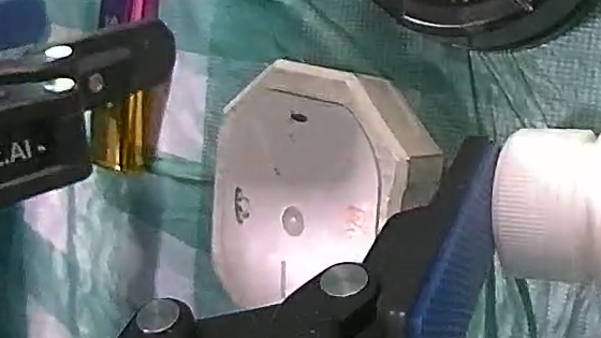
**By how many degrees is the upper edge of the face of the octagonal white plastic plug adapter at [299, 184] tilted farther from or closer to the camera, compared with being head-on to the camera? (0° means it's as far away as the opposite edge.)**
closer by 5 degrees

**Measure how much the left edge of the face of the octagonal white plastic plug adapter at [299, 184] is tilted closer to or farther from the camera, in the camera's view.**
farther by 37 degrees

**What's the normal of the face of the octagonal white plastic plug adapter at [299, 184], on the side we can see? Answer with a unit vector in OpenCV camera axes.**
[-0.60, 0.04, -0.80]

